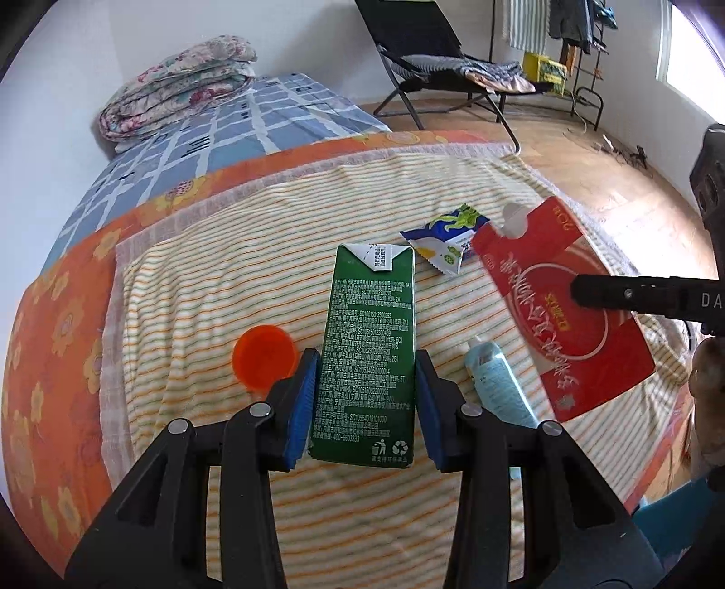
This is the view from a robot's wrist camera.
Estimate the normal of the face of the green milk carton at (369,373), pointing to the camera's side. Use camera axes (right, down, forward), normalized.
(-0.04, -0.49, -0.87)
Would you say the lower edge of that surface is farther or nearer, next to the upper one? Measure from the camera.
Nearer
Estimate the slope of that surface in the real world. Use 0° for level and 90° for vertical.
6 deg
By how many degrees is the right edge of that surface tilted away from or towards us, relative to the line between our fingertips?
Towards by 3 deg
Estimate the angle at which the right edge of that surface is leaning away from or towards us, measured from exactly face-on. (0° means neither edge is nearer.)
Towards by 1 deg
